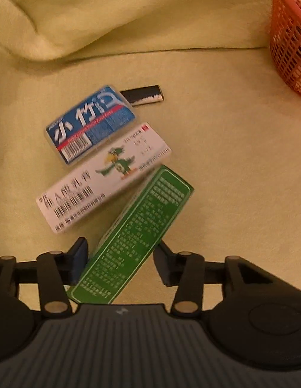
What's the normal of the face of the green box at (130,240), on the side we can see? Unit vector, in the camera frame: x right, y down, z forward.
x=0.19, y=-0.05, z=-0.98
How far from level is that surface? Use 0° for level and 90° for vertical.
16°
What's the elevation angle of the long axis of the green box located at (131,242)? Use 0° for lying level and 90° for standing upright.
7°
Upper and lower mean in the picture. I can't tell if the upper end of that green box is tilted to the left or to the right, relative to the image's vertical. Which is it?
right
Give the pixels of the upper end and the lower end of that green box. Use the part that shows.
(179,175) and (81,307)
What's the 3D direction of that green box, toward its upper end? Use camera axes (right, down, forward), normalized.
x=0.57, y=-0.80, z=0.15
